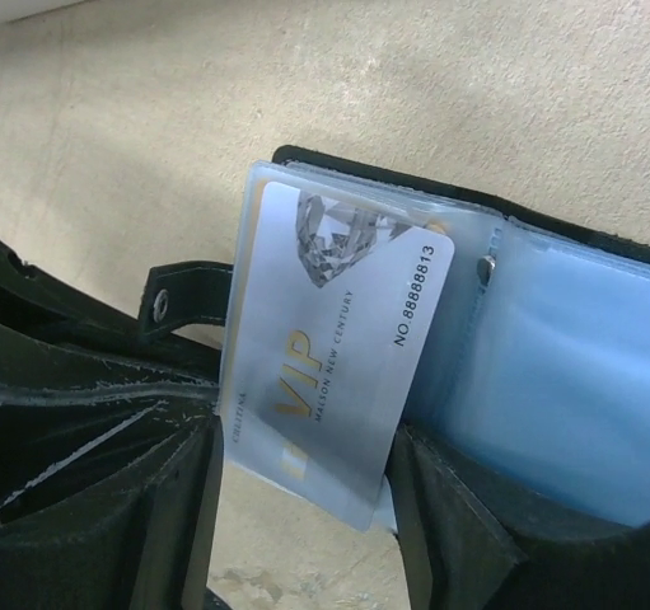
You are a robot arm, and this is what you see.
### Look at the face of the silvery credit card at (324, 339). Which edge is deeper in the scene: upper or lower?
the lower edge

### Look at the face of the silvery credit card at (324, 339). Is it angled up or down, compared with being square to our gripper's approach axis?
up

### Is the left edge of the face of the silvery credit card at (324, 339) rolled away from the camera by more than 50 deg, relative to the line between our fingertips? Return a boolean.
false

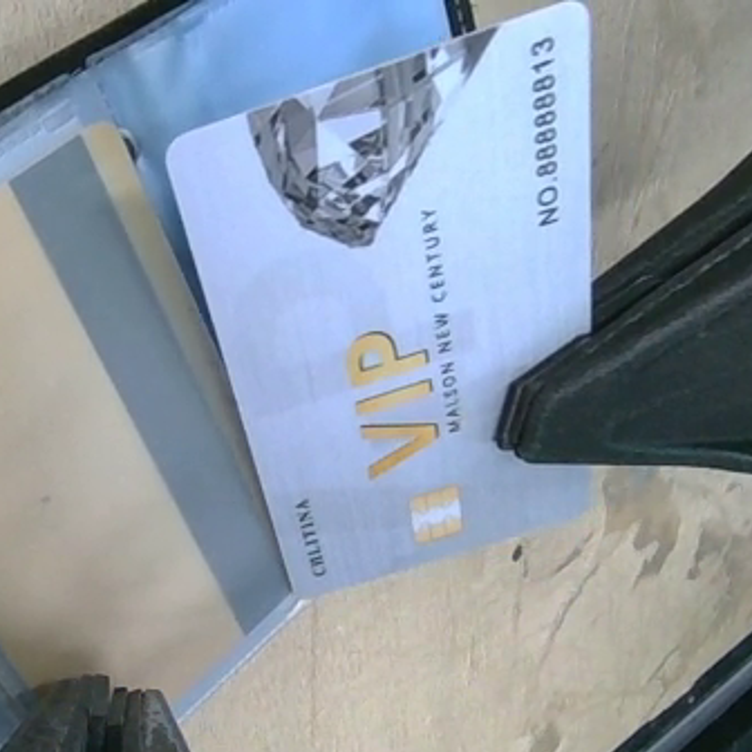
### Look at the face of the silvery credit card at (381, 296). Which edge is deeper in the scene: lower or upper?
the lower edge

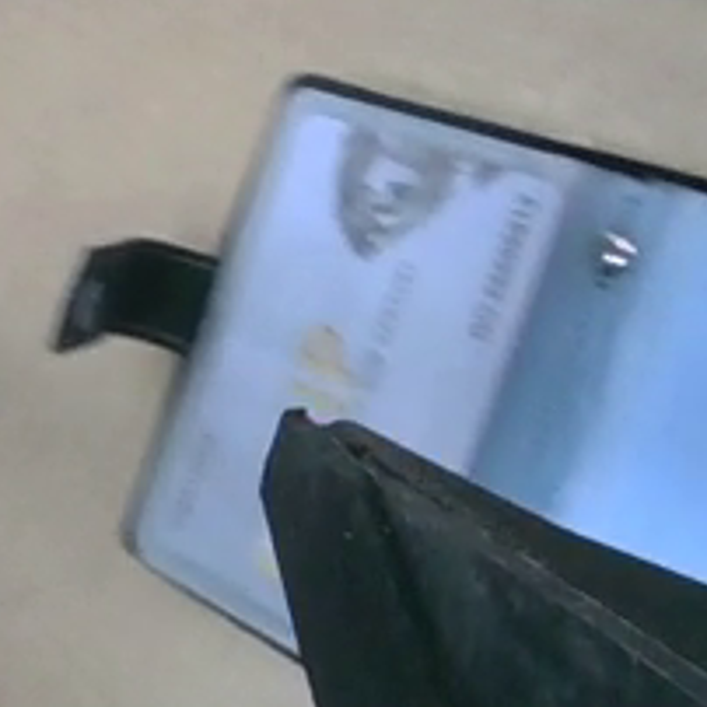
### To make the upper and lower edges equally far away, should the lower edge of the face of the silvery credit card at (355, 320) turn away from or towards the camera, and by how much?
turn it 10 deg away from the camera

